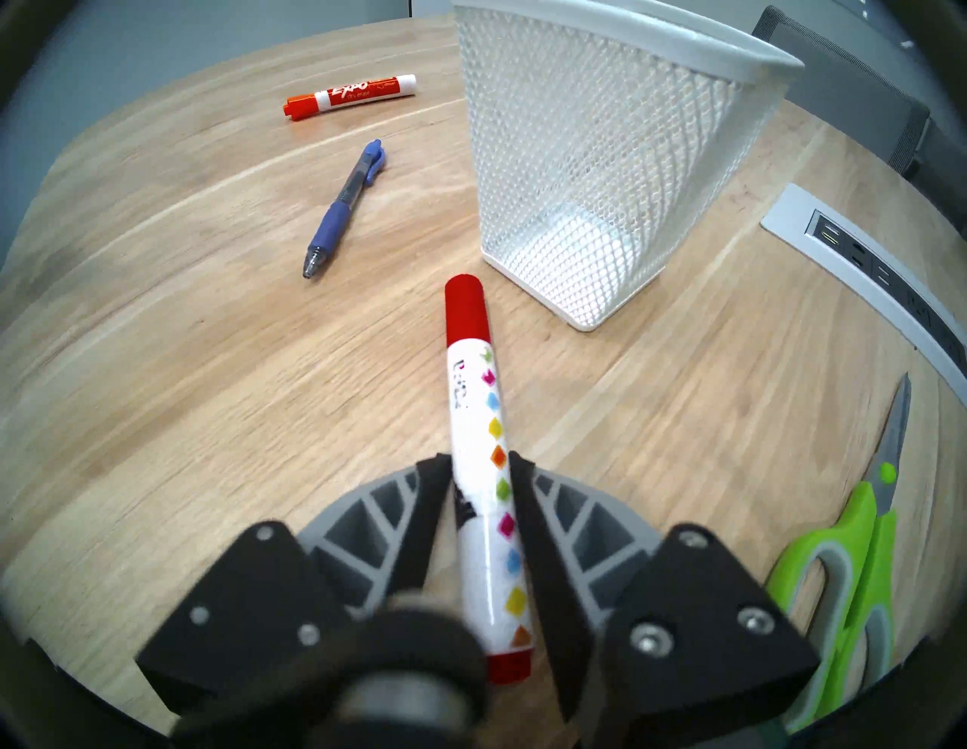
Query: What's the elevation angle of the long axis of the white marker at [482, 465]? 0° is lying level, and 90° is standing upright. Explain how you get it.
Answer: Ends: upper [463, 274]; lower [505, 683]
Axis, lower to upper (right, down, forward): [-0.10, -0.83, 0.55]
Up: [0.05, -0.55, -0.83]
Result: 0 degrees
